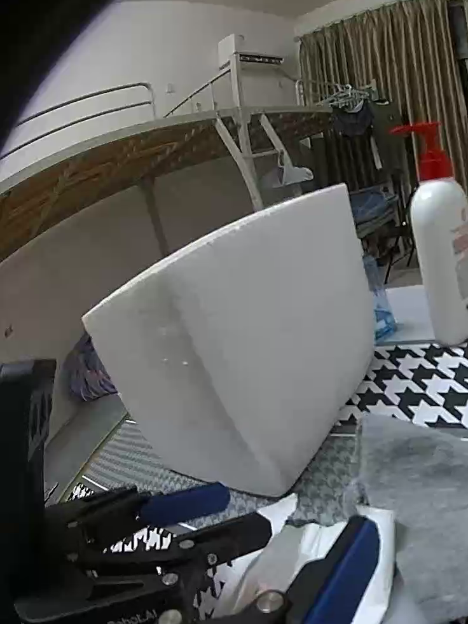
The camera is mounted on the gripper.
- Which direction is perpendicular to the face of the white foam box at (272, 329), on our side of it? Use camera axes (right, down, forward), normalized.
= [0.63, -0.08, -0.77]
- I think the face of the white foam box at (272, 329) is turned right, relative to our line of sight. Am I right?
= yes
